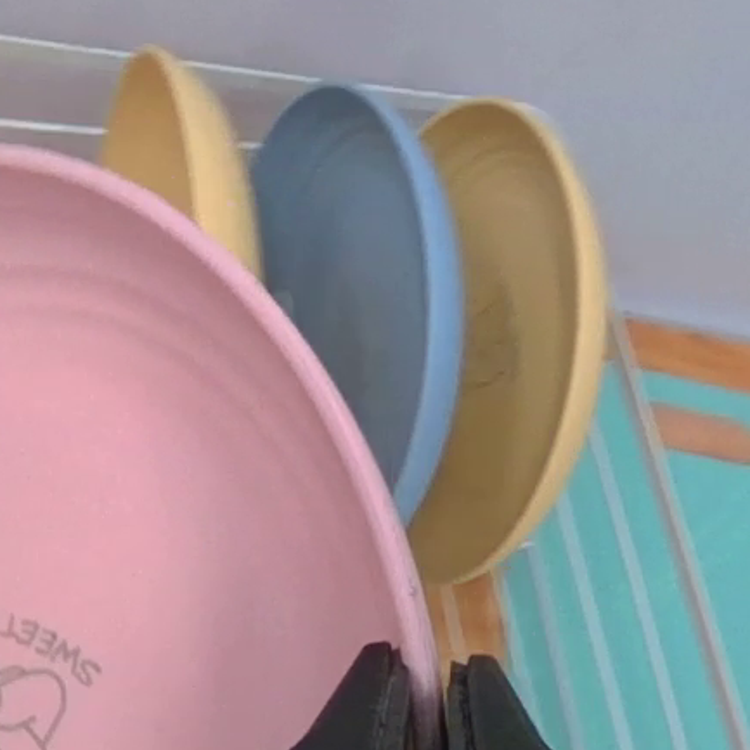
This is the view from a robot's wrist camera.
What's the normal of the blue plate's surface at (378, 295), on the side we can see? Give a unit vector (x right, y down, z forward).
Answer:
[-0.85, -0.09, -0.52]
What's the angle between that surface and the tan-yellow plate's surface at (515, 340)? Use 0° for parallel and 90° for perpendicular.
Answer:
6 degrees
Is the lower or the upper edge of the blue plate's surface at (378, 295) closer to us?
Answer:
the lower edge
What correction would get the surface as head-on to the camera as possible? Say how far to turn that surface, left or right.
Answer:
turn it 59 degrees right
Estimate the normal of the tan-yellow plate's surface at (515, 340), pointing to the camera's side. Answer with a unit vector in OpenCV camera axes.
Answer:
[-0.89, -0.04, -0.45]
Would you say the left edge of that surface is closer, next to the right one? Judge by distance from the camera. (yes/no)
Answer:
no
